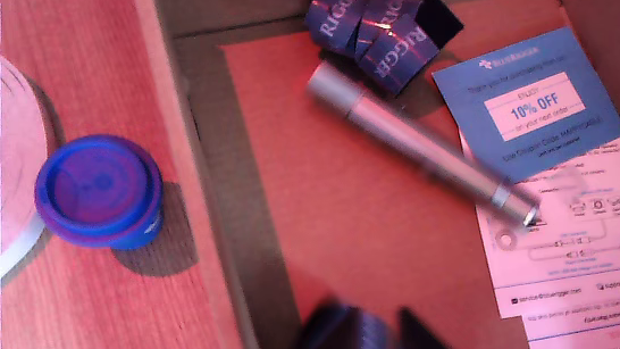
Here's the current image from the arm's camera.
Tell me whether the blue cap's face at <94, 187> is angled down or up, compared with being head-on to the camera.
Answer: up
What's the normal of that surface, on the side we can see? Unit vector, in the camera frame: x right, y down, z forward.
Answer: (0.09, -0.30, -0.95)
